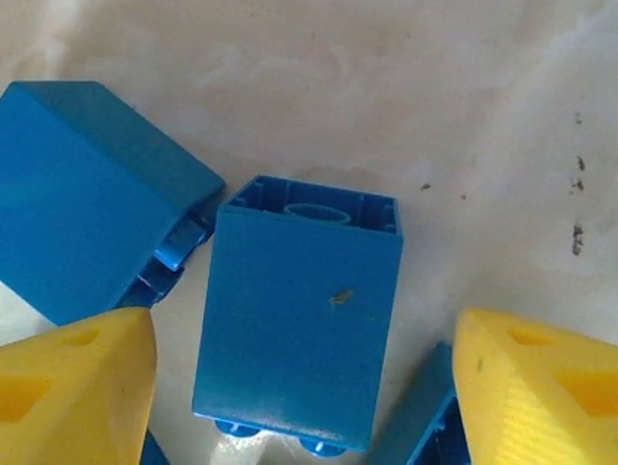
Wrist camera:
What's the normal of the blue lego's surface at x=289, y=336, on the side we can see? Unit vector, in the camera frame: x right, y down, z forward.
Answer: x=-0.04, y=0.17, z=-0.98
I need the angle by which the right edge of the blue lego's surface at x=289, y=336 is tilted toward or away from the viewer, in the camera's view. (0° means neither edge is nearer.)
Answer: 4 degrees toward
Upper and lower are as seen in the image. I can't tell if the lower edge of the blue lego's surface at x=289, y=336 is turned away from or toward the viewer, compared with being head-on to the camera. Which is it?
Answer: Away
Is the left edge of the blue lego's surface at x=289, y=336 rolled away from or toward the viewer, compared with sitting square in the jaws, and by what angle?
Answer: 3 degrees away
